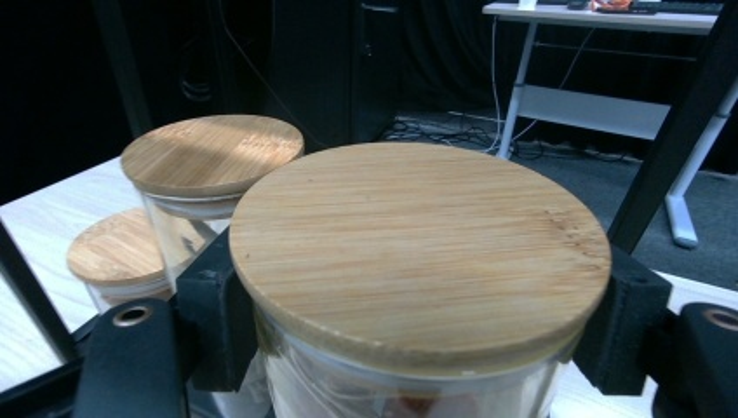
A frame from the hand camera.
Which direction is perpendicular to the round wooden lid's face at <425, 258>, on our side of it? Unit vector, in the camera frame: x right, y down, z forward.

[0.02, -0.83, -0.55]

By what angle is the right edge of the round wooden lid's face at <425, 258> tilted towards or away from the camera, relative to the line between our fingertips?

1 degree away from the camera

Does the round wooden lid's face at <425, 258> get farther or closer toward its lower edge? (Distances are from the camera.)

Closer

